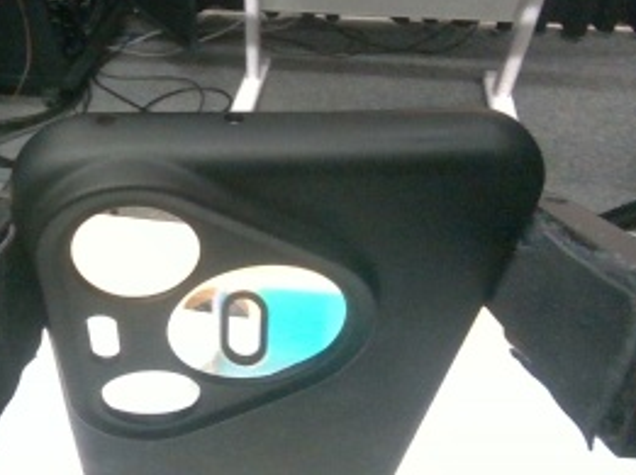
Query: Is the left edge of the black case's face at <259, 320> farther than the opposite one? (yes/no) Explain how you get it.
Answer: Normal (right, down, forward): (0.24, 0.54, -0.81)
Result: no
